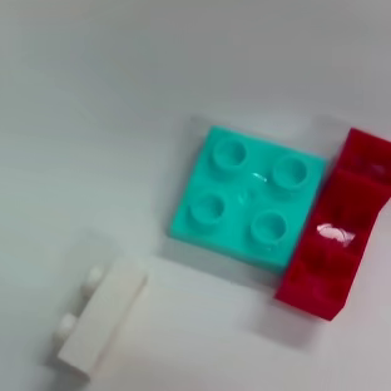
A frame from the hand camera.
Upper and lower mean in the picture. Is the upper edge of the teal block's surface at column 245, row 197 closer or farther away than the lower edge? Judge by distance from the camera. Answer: farther away
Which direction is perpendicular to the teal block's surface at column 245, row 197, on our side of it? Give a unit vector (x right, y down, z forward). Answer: x=0.04, y=-0.28, z=-0.96
